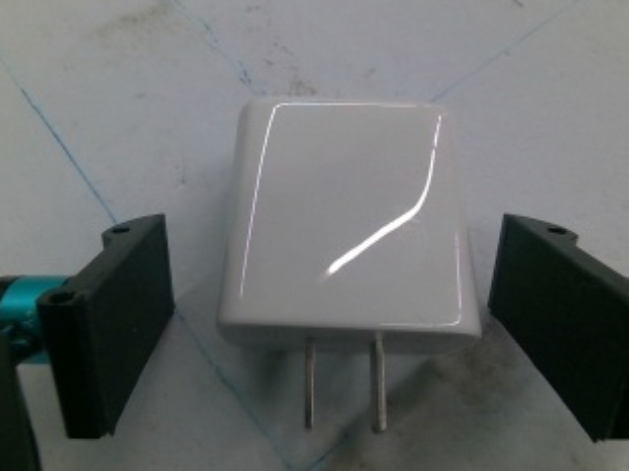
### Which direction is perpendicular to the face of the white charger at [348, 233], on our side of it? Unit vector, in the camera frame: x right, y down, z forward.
(0.05, -0.37, -0.93)

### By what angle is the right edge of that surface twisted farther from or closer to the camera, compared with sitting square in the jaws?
0°

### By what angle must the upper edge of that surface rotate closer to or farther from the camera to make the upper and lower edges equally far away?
turn it 22° closer to the camera

